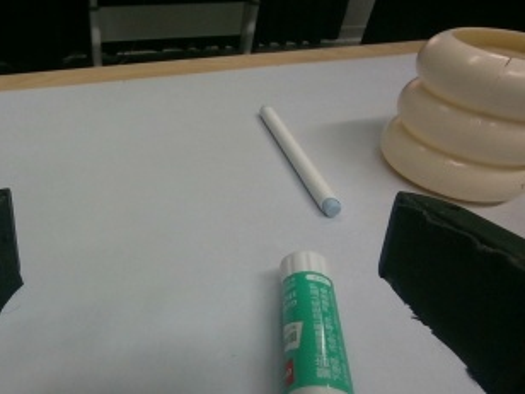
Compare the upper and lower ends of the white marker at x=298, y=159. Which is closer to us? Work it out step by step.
Ends: upper x=263, y=106; lower x=335, y=215
Axis, lower to upper (right, down, forward): [-0.29, -0.64, 0.71]
Result: the lower end
